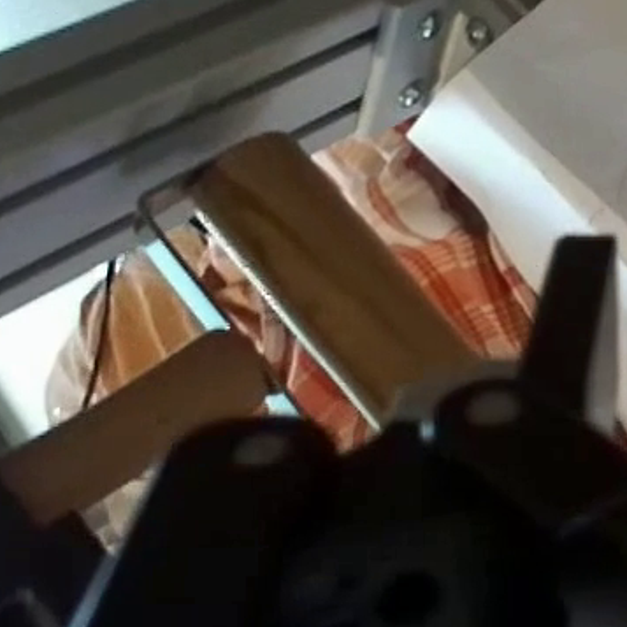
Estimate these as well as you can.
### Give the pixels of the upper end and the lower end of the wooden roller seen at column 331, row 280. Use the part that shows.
column 225, row 151 and column 435, row 405

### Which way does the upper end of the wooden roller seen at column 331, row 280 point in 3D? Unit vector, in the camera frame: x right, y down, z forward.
[-0.59, -0.75, 0.30]

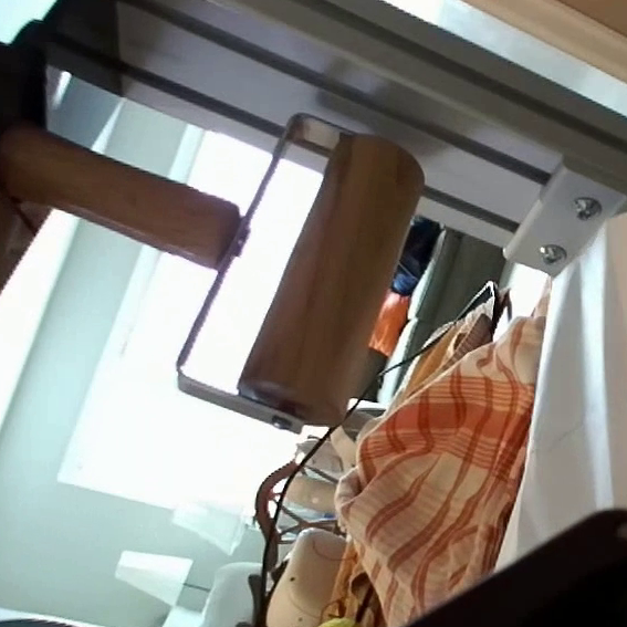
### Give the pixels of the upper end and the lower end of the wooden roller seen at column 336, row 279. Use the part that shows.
column 387, row 141 and column 286, row 416

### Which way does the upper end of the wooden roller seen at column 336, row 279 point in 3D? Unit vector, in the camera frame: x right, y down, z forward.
[0.32, -0.86, 0.39]

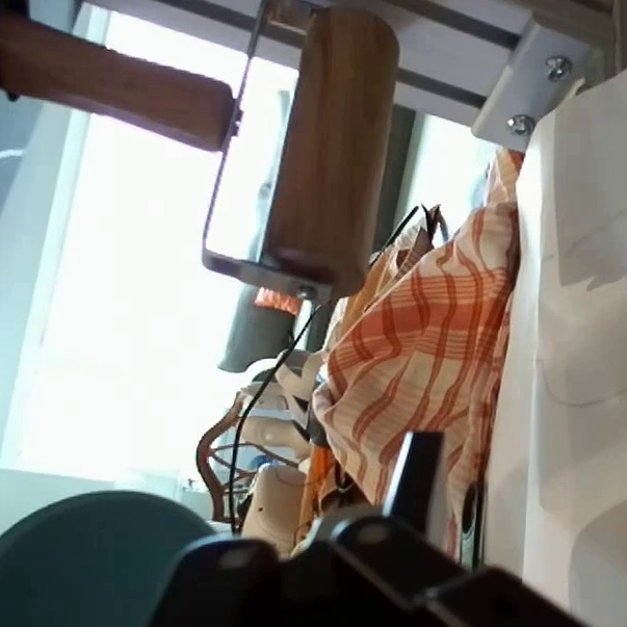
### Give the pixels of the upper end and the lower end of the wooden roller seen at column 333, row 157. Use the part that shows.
column 354, row 8 and column 313, row 294

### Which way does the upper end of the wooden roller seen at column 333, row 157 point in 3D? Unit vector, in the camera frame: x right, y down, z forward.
[0.13, -0.91, 0.38]

